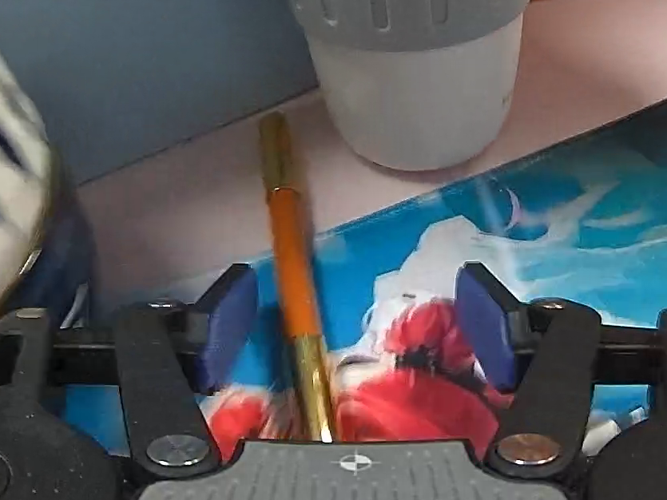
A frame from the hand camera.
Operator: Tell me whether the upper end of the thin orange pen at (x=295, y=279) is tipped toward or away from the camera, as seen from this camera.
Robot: Away from the camera.
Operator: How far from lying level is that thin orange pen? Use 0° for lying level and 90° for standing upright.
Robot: 1°.
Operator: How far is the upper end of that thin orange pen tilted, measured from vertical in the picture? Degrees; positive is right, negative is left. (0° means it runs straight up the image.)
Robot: -9
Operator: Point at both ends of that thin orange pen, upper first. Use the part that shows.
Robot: (x=272, y=114) and (x=323, y=443)
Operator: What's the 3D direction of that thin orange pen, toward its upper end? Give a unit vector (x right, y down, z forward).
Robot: (-0.16, -0.77, 0.62)
